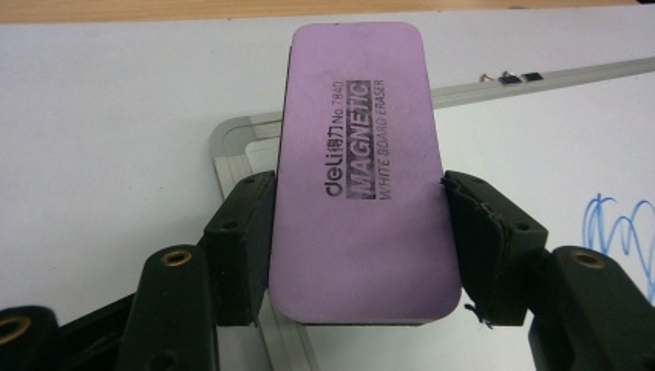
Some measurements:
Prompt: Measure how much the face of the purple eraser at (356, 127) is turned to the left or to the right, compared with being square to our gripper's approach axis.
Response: right by 1 degree

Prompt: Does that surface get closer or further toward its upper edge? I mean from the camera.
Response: further

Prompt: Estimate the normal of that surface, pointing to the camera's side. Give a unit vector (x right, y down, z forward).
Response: [0.01, -0.40, -0.92]

